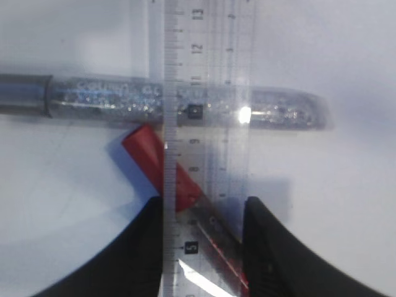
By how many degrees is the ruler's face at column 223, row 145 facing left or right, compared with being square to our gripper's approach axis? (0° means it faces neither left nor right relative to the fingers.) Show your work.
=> Normal (right, down, forward): (0.22, 0.17, -0.96)
Fingers: (0.01, -0.39, 0.92)
Result: right by 14°
